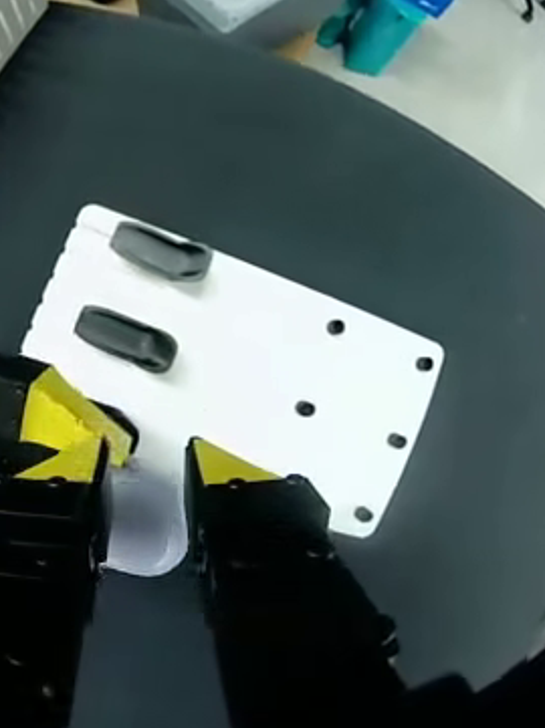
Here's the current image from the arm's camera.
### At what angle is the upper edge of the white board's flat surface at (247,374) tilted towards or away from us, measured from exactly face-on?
3° towards

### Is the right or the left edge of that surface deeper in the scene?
right

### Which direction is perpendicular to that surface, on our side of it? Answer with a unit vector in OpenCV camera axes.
[0.20, 0.03, -0.98]

